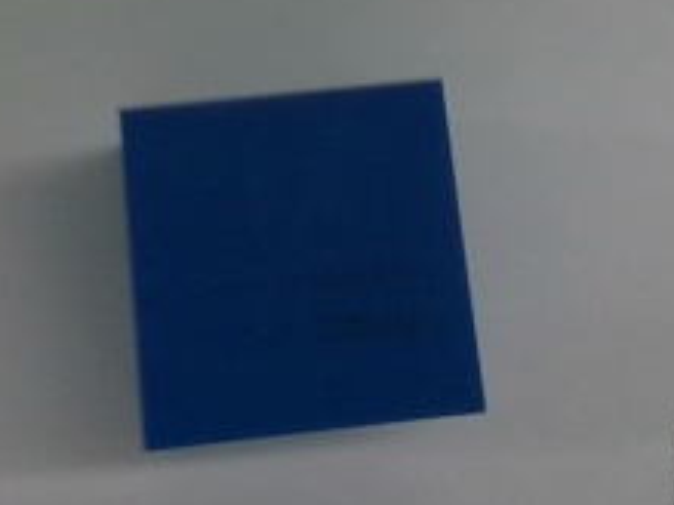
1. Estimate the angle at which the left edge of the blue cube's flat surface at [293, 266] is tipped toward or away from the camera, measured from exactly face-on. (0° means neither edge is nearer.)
1° toward
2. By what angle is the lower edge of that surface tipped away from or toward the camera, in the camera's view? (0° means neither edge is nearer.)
2° away
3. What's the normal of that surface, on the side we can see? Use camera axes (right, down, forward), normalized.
x=0.04, y=0.03, z=-1.00
